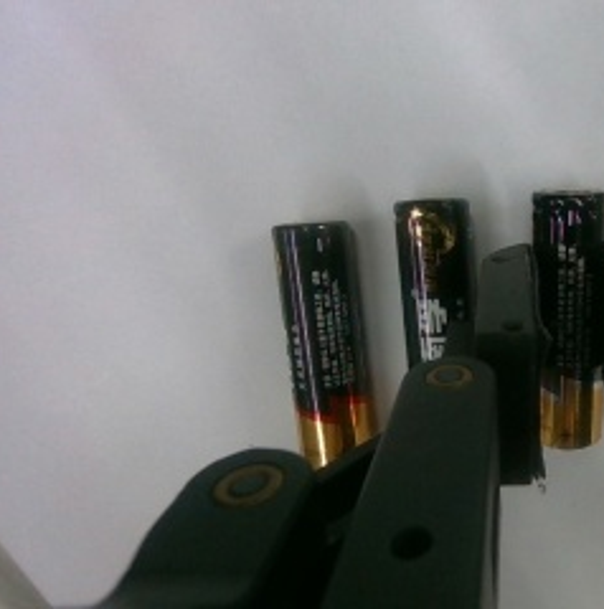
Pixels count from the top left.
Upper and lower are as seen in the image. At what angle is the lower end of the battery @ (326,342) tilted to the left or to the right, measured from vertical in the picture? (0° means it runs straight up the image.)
right by 7°
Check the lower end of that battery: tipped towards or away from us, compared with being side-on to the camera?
away
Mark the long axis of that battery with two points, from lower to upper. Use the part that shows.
(342,462) and (311,223)
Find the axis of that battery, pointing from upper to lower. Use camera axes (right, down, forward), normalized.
(0.13, 0.98, 0.16)
